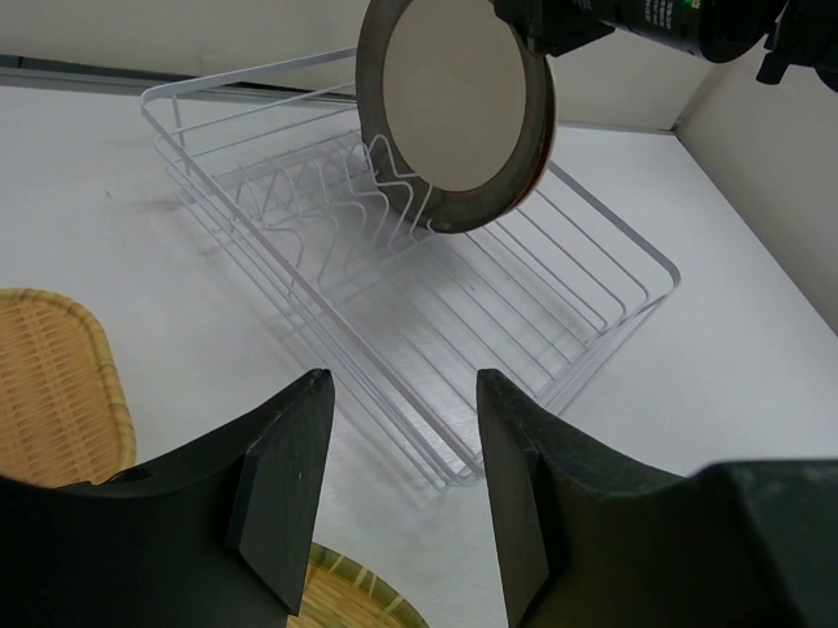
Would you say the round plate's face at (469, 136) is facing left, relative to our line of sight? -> Yes
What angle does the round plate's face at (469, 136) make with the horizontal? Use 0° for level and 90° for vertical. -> 81 degrees
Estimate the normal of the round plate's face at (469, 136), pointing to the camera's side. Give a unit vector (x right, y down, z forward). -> (-0.61, 0.37, -0.70)
